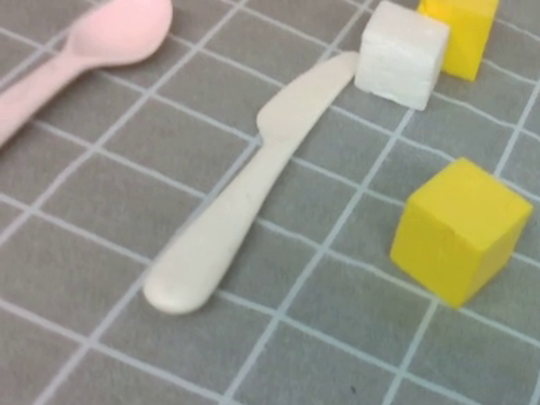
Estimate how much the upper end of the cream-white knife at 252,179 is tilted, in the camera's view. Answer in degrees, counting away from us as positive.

48

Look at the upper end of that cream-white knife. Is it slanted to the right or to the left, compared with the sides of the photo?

right

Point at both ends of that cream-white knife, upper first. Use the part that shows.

342,42 and 163,312

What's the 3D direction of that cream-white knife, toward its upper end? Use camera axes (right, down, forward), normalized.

[0.38, -0.60, 0.71]

